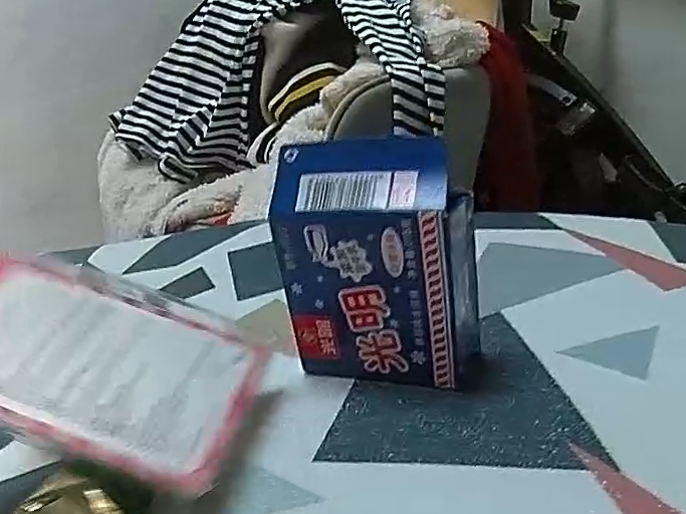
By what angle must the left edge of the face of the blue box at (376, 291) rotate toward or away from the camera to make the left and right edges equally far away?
Turn it toward the camera by 21°.

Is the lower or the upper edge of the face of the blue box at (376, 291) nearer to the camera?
Upper.

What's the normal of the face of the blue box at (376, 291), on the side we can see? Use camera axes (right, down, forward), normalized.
(-0.37, 0.38, -0.85)

